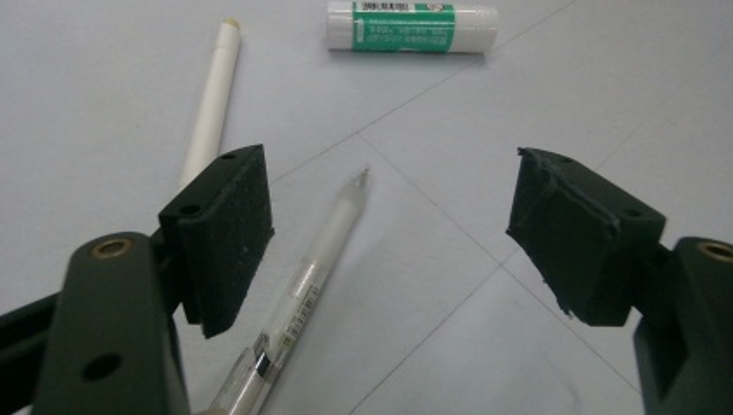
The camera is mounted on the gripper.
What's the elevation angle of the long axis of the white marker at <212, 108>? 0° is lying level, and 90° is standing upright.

1°.

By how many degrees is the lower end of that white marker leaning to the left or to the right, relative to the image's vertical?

Left by 14°.

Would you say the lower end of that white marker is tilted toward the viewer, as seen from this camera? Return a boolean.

True

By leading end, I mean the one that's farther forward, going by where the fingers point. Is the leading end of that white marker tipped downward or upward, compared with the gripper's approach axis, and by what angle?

Up by 43°.

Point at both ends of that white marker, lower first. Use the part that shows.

<191, 193> and <234, 19>

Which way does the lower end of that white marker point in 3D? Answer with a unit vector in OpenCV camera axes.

[0.03, 0.87, -0.50]

